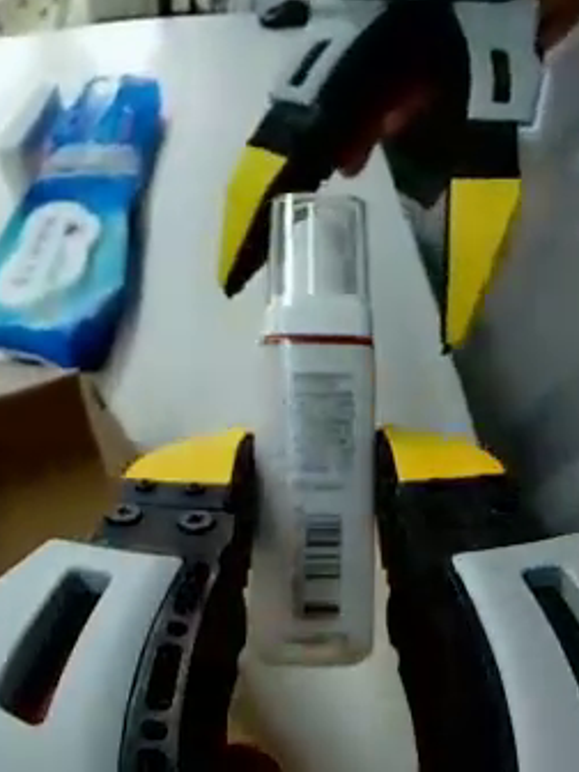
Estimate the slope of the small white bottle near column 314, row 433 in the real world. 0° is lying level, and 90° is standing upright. 16 degrees
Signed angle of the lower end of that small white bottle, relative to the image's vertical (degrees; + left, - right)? 1
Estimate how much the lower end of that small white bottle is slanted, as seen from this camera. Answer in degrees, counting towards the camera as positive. 7
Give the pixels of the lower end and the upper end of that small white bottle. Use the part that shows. column 312, row 664 and column 316, row 195
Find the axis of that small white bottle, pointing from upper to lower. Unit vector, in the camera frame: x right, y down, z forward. (-0.03, 0.98, -0.19)
